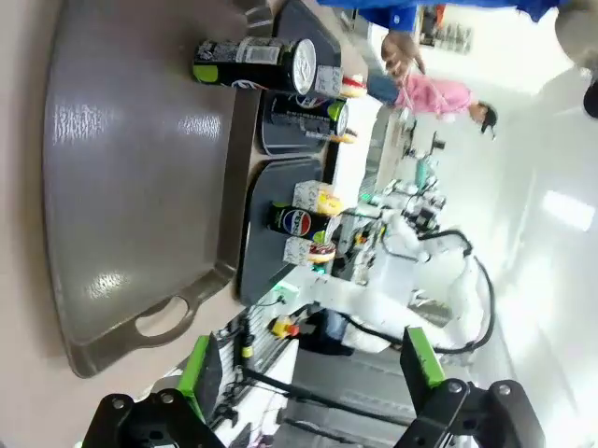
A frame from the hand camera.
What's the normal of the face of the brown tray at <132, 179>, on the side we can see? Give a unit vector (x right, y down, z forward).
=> [0.92, 0.23, -0.31]
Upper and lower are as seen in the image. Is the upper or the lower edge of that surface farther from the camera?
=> lower
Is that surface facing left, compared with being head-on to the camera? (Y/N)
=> N
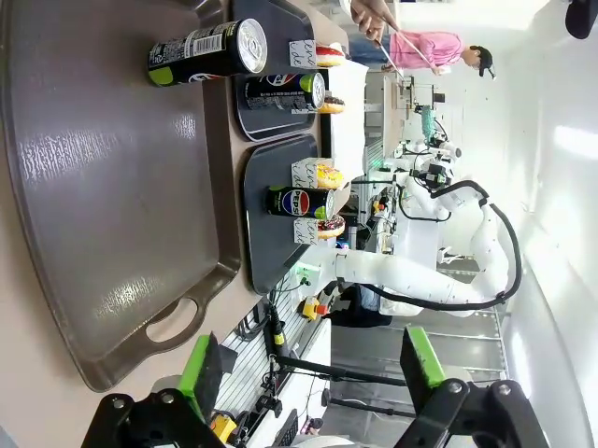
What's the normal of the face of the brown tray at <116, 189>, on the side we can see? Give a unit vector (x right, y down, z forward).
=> [0.93, 0.08, -0.37]
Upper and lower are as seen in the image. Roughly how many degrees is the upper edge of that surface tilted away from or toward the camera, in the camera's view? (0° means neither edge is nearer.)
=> toward by 1 degree
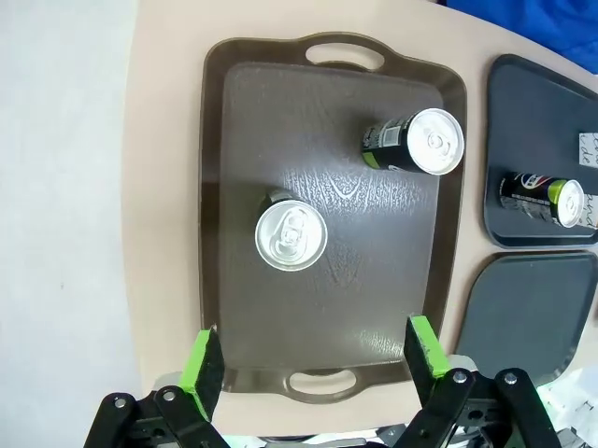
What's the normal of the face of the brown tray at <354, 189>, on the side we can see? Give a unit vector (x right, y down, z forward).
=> [0.13, 0.18, -0.97]
